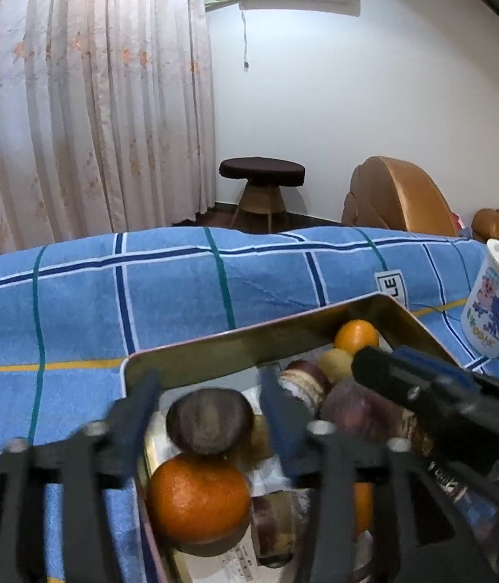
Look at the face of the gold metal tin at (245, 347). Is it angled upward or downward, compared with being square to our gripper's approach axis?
Downward
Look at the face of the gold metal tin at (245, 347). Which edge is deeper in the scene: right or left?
The right edge
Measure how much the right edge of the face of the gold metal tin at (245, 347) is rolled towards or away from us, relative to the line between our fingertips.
17° away from us
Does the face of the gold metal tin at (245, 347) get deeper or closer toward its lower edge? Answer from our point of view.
Deeper
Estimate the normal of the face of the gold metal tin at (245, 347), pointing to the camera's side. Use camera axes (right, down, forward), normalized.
x=0.40, y=0.61, z=-0.69
